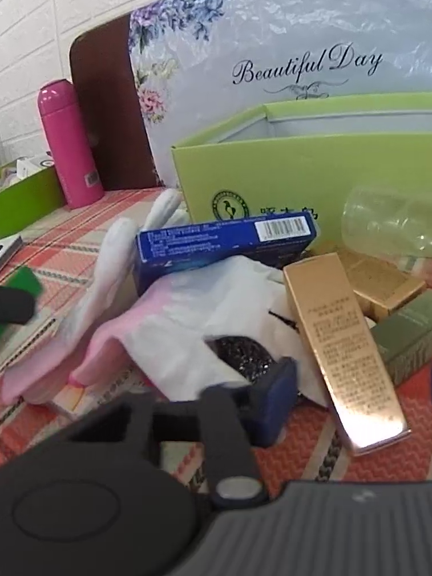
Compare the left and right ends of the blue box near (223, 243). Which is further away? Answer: the right end
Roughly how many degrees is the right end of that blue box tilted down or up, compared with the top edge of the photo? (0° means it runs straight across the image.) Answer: 7 degrees up
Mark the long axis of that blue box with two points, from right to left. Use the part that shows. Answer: (316, 232) and (130, 254)
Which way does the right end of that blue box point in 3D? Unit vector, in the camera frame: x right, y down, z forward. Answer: (0.94, -0.15, 0.30)
